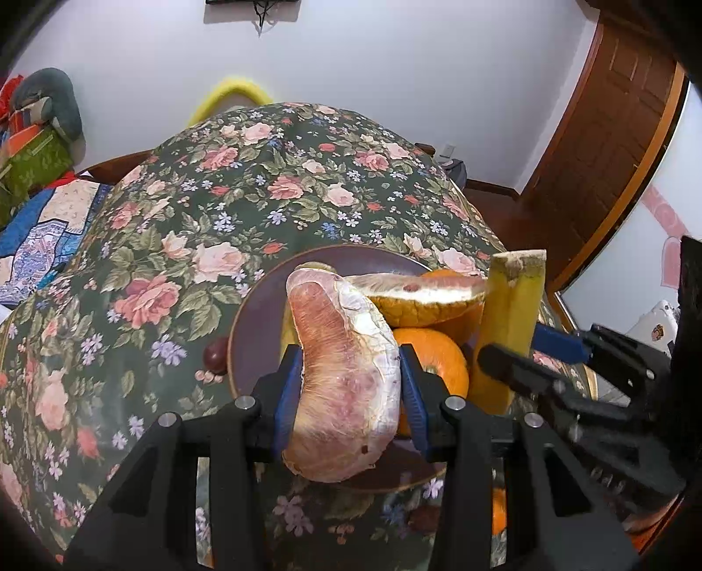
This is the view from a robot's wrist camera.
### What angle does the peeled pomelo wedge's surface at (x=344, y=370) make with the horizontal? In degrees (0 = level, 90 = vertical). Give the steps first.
Normal (right, down, forward): [-0.23, -0.57, -0.79]
Up: [0.25, -0.62, -0.75]
Result: 28 deg

